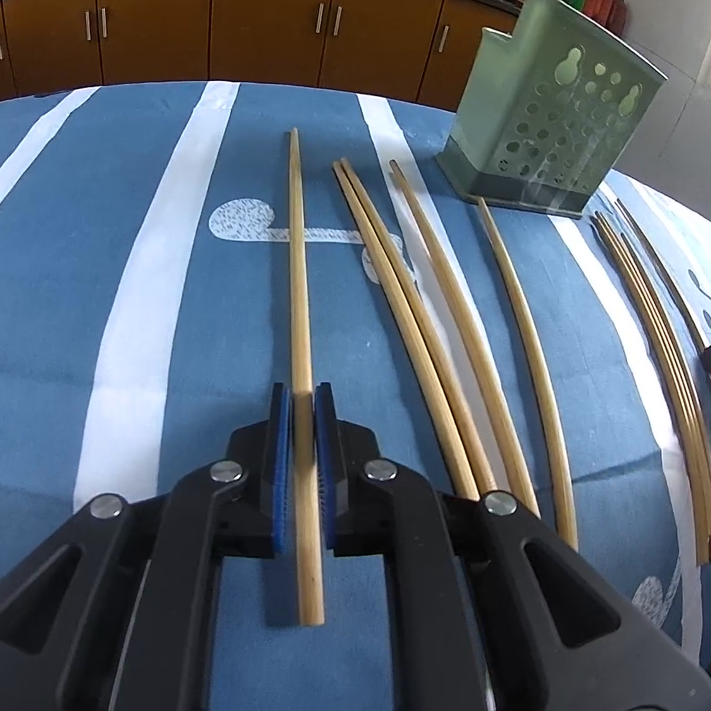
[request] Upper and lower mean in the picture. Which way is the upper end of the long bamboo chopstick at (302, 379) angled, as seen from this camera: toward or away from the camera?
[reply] away
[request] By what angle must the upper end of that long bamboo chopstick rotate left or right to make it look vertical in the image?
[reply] turn it right by 2°
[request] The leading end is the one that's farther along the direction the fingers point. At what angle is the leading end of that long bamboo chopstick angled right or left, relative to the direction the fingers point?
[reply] left by 2°
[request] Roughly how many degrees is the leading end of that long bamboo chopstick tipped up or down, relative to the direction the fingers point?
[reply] up by 35°
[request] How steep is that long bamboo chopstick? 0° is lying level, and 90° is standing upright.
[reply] 1°
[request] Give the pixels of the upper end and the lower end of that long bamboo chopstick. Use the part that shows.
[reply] (293, 128) and (311, 625)
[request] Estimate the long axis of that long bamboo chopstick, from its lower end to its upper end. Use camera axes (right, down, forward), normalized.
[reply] [-0.11, -0.85, 0.51]
